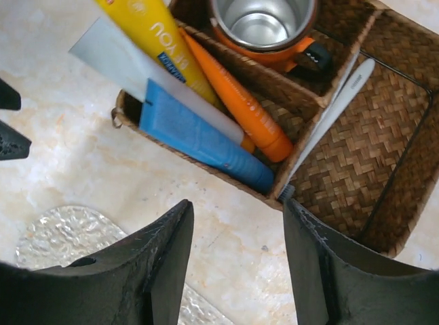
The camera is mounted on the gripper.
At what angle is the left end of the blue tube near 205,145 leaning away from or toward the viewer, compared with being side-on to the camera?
35° toward.
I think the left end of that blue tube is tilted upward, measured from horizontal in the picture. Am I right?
Yes.
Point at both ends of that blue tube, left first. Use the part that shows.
134,100 and 272,186
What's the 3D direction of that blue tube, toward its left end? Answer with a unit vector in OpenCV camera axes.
x=-0.69, y=-0.41, z=-0.60
